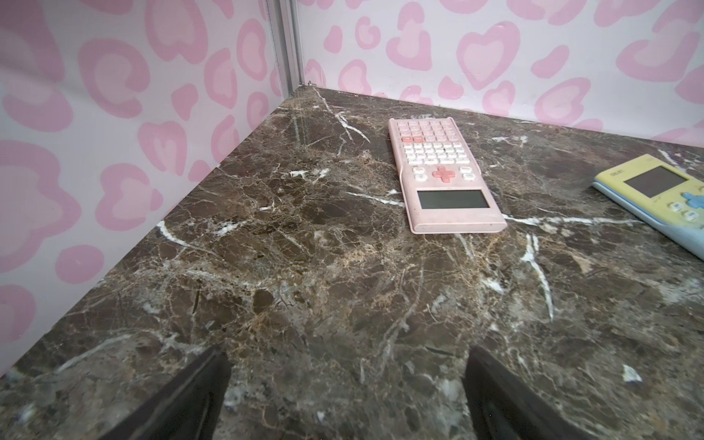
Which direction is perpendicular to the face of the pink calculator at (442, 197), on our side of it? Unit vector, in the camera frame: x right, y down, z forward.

[-0.01, -0.66, -0.75]

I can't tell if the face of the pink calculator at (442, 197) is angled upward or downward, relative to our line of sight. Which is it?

Up.

